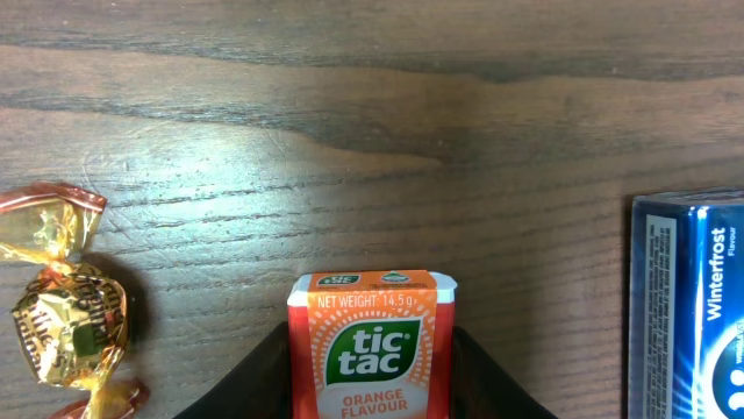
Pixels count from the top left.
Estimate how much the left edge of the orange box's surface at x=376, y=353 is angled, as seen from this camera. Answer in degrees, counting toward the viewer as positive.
7
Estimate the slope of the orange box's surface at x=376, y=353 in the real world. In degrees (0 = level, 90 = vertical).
3 degrees
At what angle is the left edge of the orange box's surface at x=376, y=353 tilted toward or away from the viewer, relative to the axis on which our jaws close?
8 degrees toward
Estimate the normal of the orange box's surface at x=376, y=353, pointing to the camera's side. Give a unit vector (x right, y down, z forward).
x=0.09, y=0.06, z=-0.99
